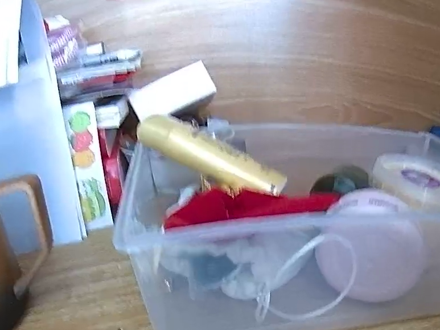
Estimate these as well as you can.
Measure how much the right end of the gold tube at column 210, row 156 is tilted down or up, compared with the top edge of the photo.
down by 27°
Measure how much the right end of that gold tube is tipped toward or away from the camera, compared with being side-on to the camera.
toward the camera by 13°
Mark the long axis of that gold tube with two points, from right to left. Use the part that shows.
column 280, row 194 and column 139, row 123
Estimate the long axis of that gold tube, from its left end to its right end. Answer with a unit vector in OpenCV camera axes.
[0.86, 0.47, -0.18]
